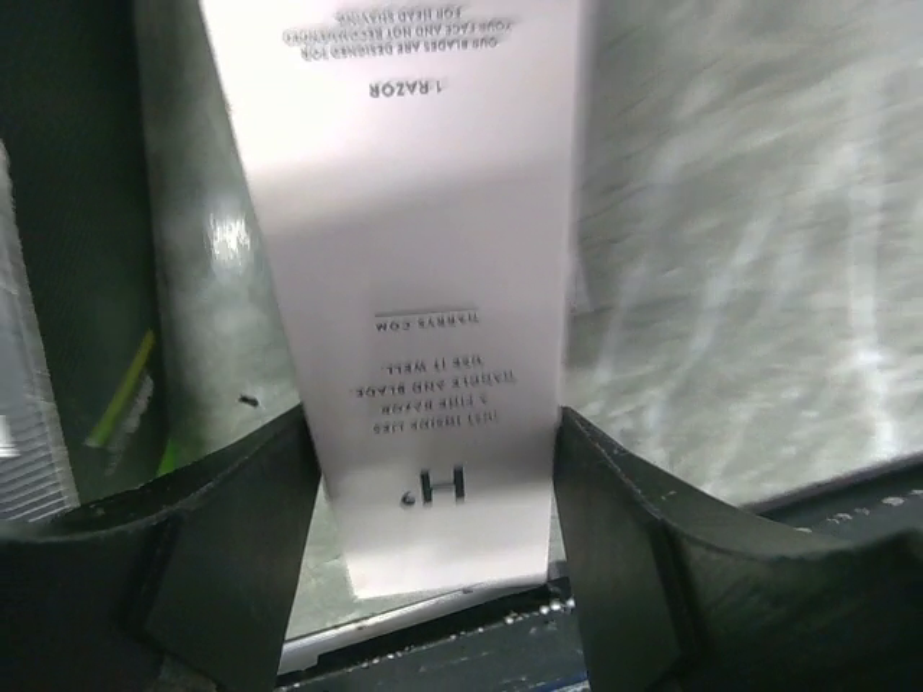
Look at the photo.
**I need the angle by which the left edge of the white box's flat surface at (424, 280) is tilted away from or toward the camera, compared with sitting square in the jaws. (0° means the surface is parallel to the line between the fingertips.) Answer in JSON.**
{"direction": "toward", "degrees": 6}

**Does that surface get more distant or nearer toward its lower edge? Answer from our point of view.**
More distant.

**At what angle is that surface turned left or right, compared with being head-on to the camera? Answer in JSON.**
{"direction": "right", "degrees": 3}

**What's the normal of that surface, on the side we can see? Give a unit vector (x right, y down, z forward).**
[0.10, 0.55, -0.83]

